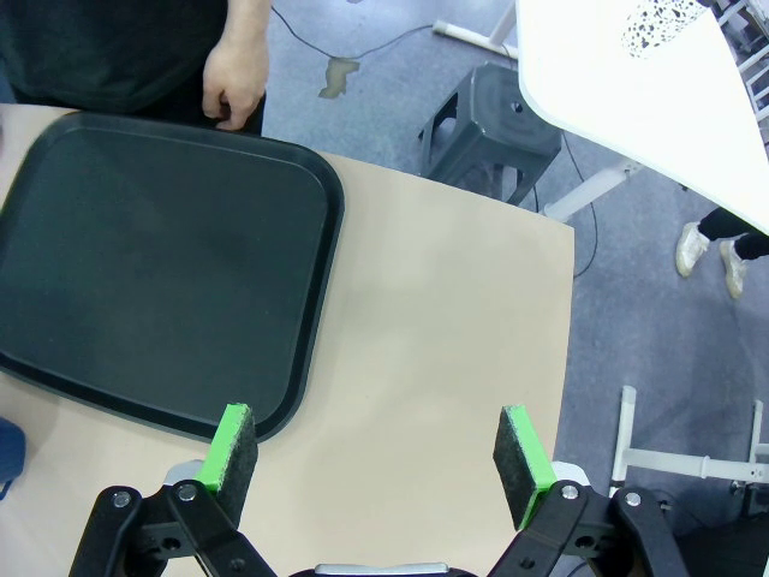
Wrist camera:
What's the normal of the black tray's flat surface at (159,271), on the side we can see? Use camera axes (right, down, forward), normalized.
[0.20, -0.19, -0.96]
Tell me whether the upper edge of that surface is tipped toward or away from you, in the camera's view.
Away from me.
